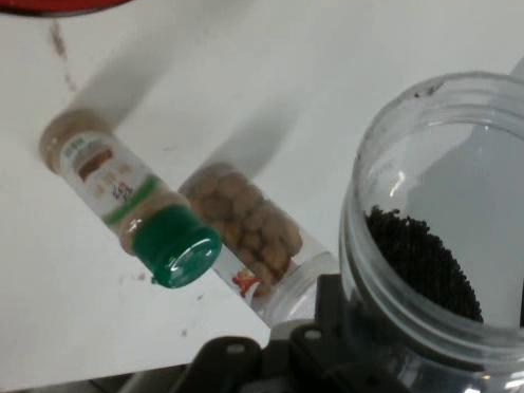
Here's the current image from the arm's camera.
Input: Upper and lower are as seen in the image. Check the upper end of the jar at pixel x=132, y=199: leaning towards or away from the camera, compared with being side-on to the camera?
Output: away
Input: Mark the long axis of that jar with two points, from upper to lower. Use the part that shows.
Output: x=55, y=118 and x=202, y=274
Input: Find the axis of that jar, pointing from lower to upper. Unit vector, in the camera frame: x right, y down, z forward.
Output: [-0.64, -0.62, 0.45]
